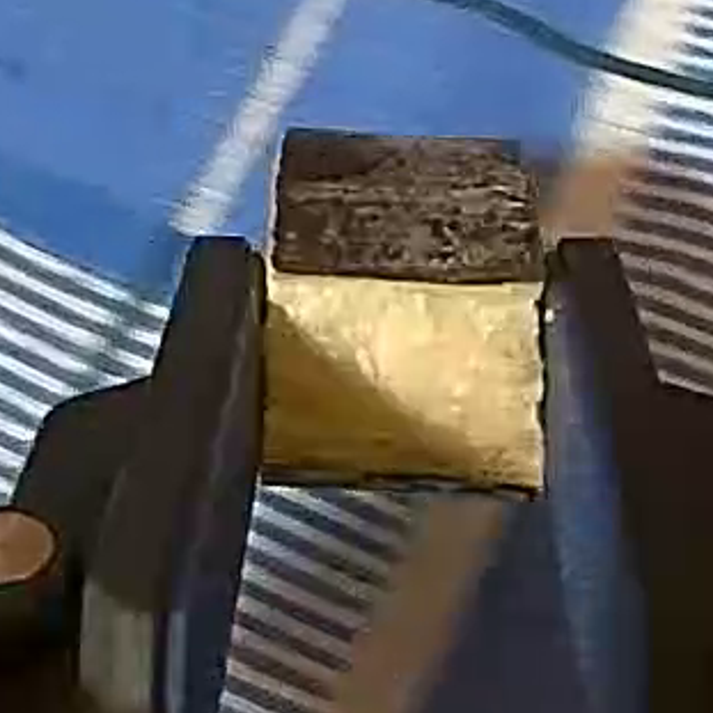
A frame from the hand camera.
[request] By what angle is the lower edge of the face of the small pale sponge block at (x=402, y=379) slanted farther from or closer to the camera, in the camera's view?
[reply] Farther by 18°
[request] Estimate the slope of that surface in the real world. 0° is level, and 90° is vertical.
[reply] 36°
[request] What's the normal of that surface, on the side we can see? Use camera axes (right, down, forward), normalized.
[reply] x=-0.02, y=0.30, z=-0.95
